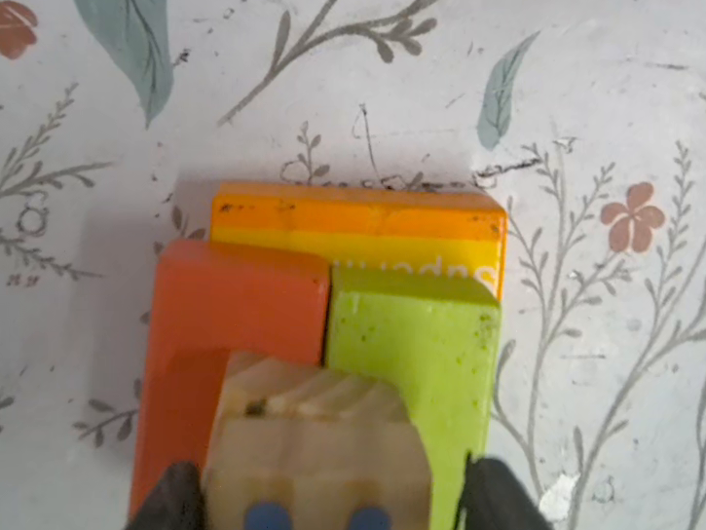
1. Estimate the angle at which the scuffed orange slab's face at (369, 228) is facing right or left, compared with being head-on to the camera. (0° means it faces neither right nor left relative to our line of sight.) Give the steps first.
Normal (right, down, forward): [0.06, 0.17, -0.98]
Result: right by 5°
